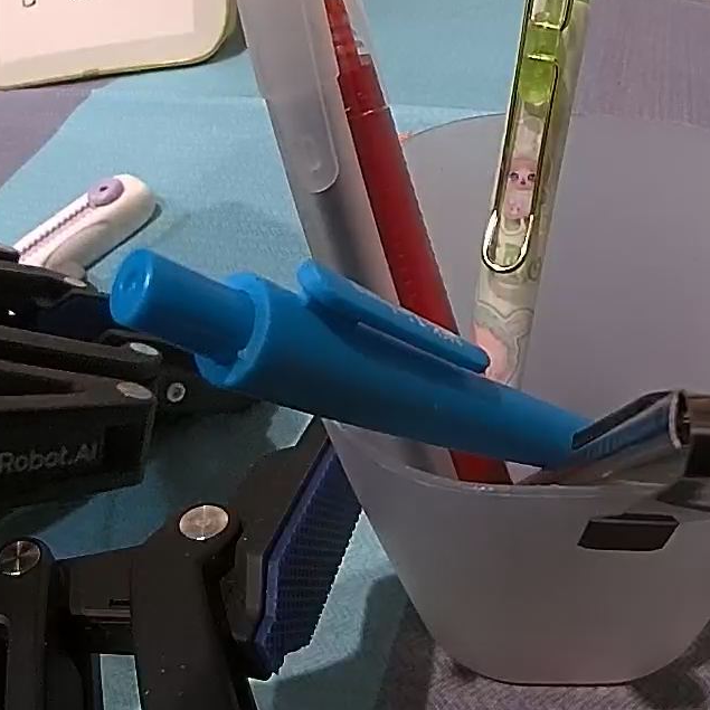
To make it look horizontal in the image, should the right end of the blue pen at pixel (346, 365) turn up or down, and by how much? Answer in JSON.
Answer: {"turn": "up", "degrees": 20}
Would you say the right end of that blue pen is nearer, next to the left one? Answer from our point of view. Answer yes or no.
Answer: no
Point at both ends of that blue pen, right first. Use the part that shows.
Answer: (582, 441) and (118, 269)
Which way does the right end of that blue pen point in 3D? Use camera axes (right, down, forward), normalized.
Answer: x=0.75, y=0.28, z=0.61
